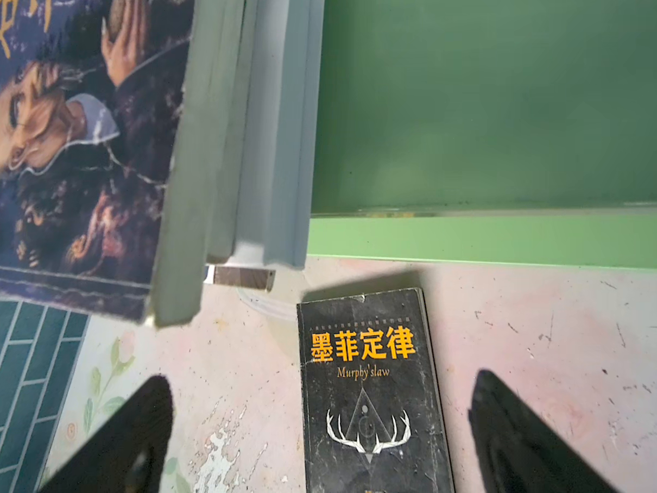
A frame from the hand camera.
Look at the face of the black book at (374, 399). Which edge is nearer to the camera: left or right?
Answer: right
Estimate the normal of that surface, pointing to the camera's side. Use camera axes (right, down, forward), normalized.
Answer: x=-0.46, y=-0.12, z=-0.88
